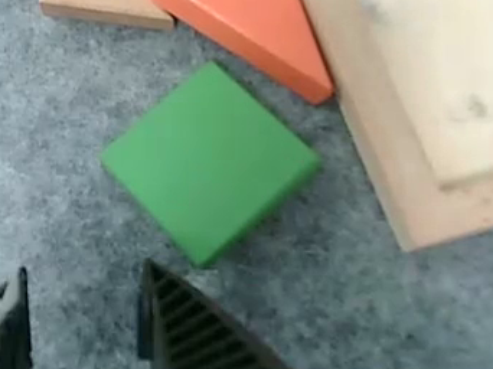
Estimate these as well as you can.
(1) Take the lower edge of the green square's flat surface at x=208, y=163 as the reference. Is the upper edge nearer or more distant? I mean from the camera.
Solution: more distant
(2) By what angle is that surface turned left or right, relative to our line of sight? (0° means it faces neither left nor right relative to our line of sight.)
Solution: right by 5°
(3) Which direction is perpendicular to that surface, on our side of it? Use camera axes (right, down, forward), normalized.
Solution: (0.14, -0.16, -0.98)
